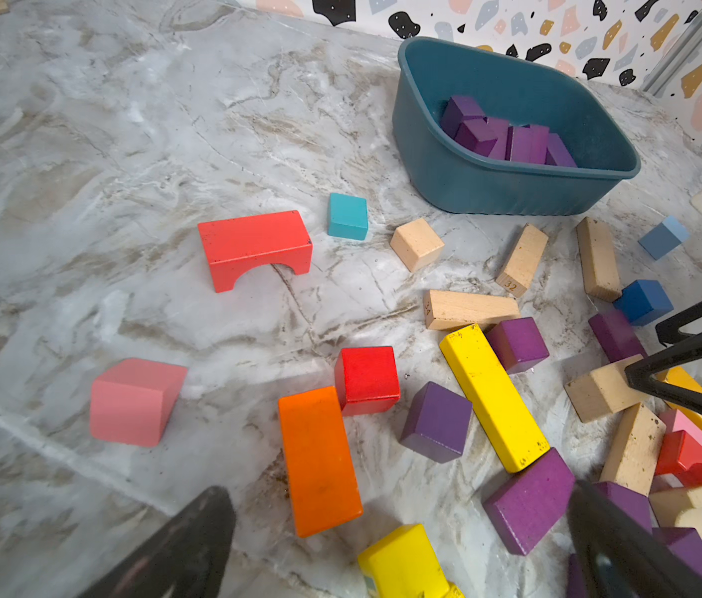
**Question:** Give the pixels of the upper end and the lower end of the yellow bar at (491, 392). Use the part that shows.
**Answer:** (456, 329) and (530, 465)

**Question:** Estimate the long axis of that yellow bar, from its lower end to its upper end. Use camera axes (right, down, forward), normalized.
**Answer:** [-0.40, -0.83, 0.39]

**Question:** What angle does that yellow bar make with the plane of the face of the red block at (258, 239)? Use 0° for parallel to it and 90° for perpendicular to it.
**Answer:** 3 degrees.

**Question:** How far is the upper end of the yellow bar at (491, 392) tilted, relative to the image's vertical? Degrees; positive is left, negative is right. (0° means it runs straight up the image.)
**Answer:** 28

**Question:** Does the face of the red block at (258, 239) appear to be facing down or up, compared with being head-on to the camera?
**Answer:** Up.

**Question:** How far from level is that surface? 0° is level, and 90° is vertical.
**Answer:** 1 degree.

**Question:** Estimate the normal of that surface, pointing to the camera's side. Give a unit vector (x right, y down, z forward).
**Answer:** [0.18, -0.53, -0.83]

